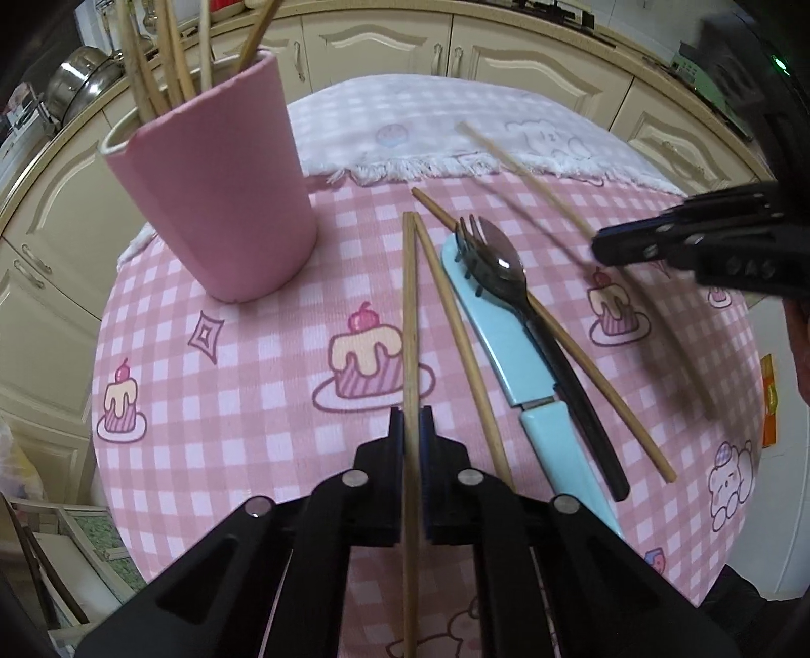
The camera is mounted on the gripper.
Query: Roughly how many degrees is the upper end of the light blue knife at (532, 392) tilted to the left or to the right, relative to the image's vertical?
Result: to the left by 30°
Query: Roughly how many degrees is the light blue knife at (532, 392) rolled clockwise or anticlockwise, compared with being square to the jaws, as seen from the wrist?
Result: anticlockwise by 32°
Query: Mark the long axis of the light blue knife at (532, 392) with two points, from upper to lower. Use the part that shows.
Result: (437, 244) and (609, 545)
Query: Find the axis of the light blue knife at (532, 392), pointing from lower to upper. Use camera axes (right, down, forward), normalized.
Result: x=-0.43, y=-0.81, z=0.39
